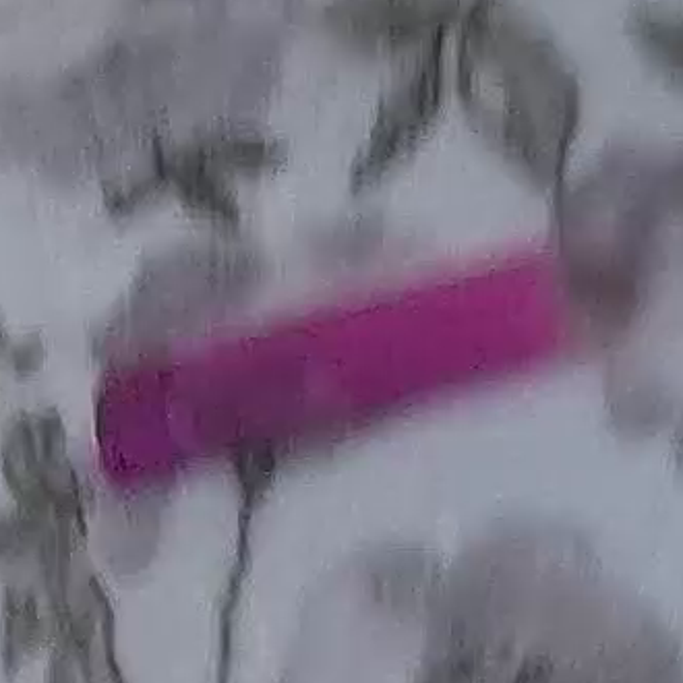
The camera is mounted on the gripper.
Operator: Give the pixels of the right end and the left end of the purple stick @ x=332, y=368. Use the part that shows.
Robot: x=574, y=307 and x=93, y=437
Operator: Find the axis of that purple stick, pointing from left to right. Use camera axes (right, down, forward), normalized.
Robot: (0.95, -0.24, -0.21)
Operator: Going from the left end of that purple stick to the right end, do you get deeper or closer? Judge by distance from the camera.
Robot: Closer
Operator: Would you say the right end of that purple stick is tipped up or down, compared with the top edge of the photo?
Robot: Up
